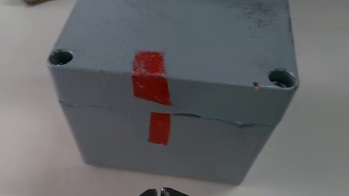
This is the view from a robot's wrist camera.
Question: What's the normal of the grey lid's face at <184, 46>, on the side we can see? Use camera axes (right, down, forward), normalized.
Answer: (0.08, -0.69, -0.71)

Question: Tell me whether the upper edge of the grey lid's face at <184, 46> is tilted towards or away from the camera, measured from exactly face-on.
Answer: away

